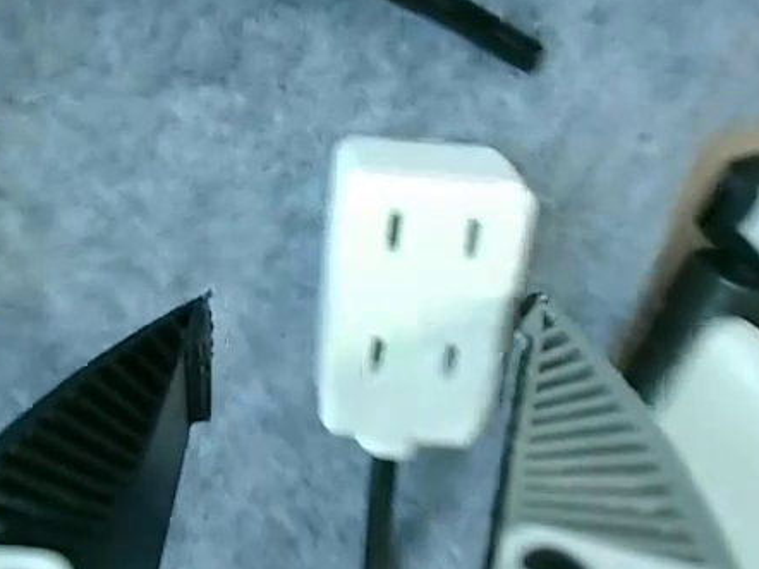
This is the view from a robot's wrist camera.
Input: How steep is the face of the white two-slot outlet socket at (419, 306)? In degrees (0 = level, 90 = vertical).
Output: 6°.
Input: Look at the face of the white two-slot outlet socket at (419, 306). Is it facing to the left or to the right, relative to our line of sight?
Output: Right.
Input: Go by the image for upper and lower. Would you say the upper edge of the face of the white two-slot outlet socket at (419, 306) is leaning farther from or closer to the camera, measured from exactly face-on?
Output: Closer.
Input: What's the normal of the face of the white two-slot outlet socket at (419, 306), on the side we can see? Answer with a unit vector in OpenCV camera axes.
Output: (0.09, 0.47, -0.88)
